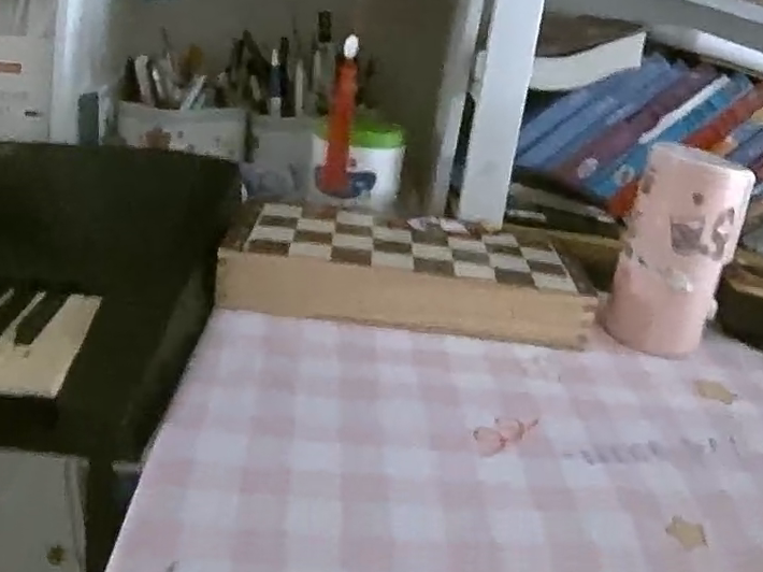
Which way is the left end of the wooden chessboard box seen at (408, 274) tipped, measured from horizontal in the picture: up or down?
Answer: Up.
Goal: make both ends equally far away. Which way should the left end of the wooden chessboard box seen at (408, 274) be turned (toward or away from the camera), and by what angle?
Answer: 0°.
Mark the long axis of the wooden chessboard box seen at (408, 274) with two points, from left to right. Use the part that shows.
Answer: (220, 243) and (596, 311)
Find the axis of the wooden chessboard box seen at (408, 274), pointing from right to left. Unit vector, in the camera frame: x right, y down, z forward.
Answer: [-0.98, -0.18, 0.04]
